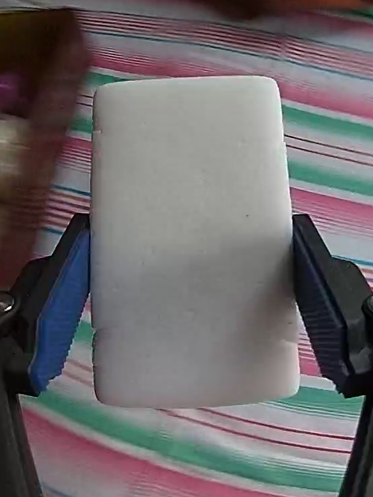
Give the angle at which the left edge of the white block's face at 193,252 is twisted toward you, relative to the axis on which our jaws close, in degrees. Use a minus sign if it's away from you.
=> 0
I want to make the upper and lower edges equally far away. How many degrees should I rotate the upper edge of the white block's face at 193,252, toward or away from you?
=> 0°
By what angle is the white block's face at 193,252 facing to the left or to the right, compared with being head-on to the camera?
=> right by 1°
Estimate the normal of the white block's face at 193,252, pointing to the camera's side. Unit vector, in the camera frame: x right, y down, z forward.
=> [0.00, -0.02, -1.00]
